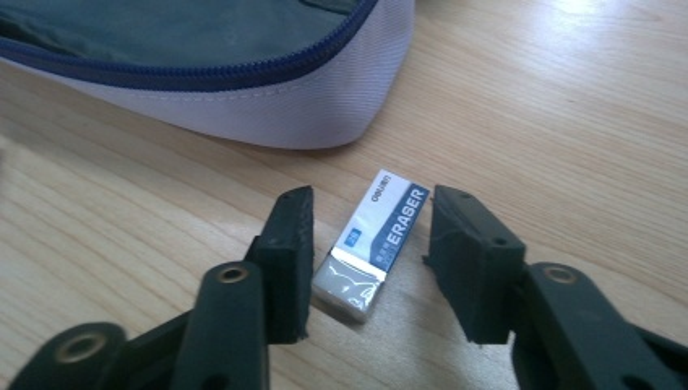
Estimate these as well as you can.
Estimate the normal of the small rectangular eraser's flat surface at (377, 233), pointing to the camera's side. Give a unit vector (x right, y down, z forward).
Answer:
(-0.01, -0.51, -0.86)
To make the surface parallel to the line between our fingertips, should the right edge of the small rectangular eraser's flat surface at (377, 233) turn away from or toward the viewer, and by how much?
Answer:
turn it 1° away from the viewer
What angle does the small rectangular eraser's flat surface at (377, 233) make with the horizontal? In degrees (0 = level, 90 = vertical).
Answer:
1°
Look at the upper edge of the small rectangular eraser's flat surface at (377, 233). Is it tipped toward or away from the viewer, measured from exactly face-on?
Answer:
away
